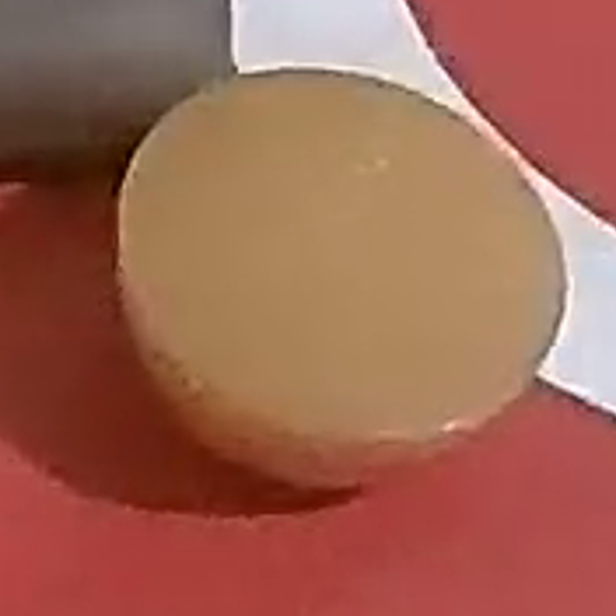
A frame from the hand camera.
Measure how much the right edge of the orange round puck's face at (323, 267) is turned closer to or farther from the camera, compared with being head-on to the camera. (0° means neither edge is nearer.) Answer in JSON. {"direction": "farther", "degrees": 17}
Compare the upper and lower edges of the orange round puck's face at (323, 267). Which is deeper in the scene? The upper edge
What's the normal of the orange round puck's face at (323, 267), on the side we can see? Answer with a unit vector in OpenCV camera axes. (0.25, -0.47, -0.85)
